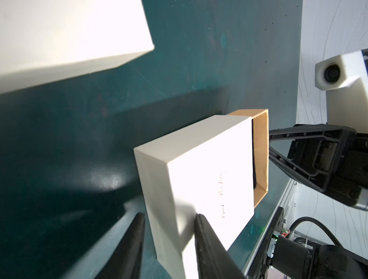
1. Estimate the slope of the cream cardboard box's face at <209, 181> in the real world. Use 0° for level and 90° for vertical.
4 degrees
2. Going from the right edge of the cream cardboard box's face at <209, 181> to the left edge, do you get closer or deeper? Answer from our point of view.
closer
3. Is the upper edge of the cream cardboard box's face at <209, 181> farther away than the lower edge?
no
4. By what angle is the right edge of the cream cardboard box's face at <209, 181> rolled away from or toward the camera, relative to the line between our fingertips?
38 degrees away from the camera
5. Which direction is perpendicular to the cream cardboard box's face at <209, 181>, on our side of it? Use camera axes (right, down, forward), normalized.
(0.68, 0.11, -0.73)
